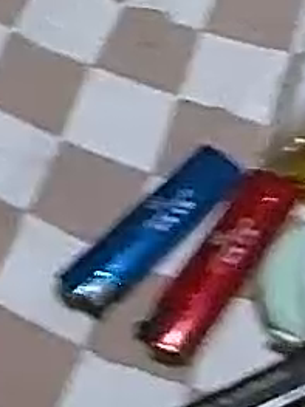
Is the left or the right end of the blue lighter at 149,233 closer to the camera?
Left
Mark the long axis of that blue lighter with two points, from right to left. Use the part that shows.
228,157 and 68,307
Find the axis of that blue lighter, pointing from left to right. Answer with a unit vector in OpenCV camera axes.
x=0.68, y=-0.64, z=0.35
